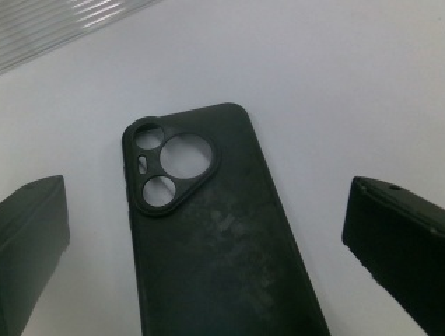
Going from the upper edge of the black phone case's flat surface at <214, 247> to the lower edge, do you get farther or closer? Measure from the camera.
Closer.
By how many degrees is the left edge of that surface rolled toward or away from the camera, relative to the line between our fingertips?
Away by 7 deg.
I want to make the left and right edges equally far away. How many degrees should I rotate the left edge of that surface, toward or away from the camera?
0 deg.
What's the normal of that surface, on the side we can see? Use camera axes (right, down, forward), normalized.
(0.01, -0.46, -0.89)
